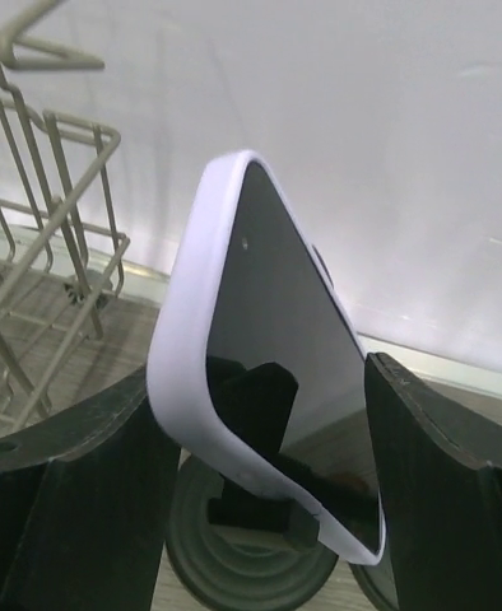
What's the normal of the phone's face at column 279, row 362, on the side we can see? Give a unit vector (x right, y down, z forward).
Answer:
[0.89, -0.14, -0.43]
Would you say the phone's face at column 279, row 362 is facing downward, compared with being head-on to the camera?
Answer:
No.
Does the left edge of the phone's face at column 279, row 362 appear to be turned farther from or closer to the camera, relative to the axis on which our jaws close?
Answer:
Closer to the camera.
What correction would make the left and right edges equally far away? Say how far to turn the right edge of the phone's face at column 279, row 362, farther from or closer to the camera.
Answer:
Turn it closer to the camera by 67°.
